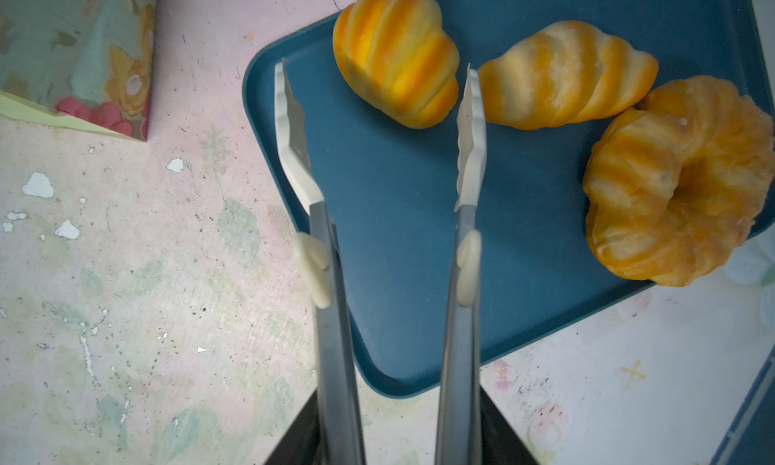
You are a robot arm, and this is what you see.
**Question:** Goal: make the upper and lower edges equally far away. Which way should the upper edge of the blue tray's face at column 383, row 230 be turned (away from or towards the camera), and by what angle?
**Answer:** turn it 5° away from the camera

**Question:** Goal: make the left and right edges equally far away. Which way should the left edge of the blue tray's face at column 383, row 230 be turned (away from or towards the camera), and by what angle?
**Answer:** 0°

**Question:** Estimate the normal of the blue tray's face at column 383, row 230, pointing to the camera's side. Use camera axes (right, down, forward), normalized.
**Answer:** (0.01, 0.09, -1.00)

